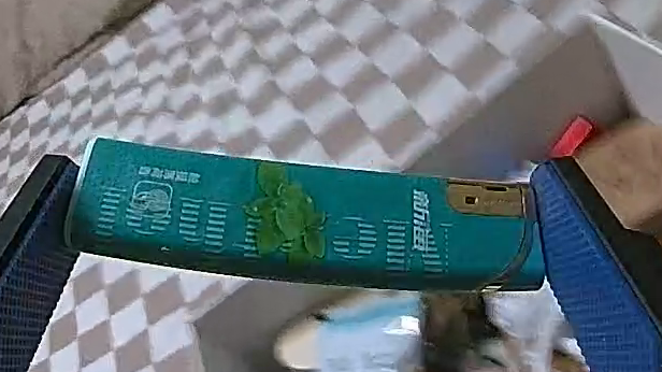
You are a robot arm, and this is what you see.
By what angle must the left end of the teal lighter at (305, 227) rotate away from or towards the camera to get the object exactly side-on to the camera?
Turn it 2 degrees away from the camera
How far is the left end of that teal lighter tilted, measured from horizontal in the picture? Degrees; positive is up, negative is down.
7
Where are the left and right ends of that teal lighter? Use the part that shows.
(66, 188) and (547, 243)
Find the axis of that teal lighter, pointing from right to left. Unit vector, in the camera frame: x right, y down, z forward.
(-0.99, -0.11, -0.05)
